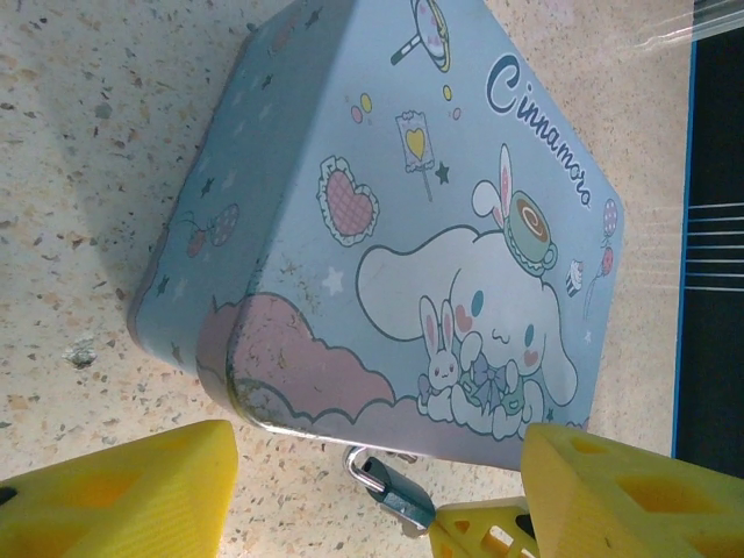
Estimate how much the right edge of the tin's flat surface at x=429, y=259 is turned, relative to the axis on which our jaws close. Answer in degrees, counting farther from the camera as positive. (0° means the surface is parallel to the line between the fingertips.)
43

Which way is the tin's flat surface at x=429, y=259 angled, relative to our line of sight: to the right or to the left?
Right

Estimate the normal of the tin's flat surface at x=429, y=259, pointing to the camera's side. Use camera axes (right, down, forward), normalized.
[0.67, 0.04, -0.74]

